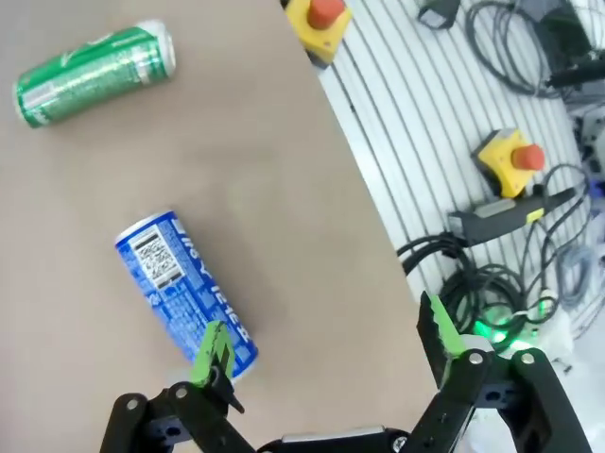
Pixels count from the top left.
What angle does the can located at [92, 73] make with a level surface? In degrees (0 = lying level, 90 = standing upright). 0°
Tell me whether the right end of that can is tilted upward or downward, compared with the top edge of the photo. Up
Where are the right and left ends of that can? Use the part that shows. [173, 45] and [16, 110]
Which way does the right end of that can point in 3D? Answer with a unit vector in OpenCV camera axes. [0.95, -0.28, 0.16]
